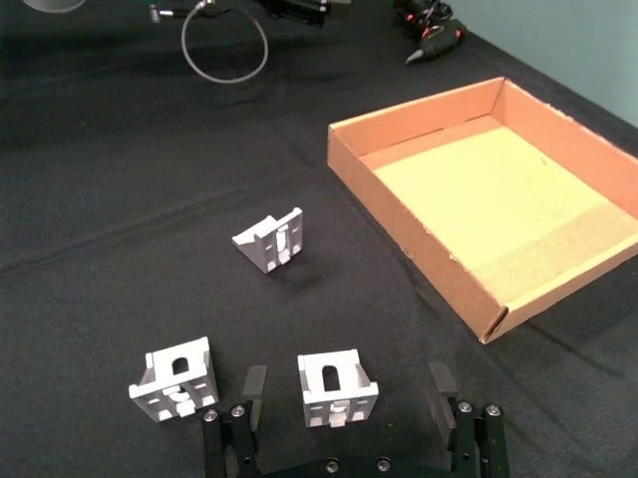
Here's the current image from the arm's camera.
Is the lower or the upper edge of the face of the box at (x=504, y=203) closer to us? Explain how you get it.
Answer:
Normal (right, down, forward): [0.05, -0.64, -0.76]
Result: the lower edge
